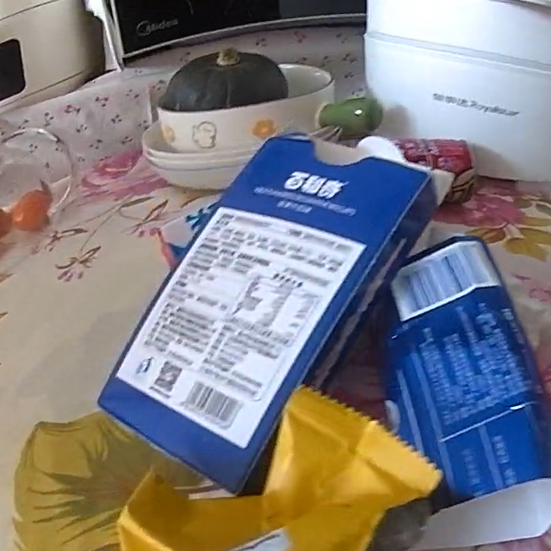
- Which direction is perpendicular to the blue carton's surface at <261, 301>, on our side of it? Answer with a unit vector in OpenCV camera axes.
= x=-0.36, y=-0.52, z=-0.77
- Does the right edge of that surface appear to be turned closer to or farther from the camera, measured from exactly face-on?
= Closer
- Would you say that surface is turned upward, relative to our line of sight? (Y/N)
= Y
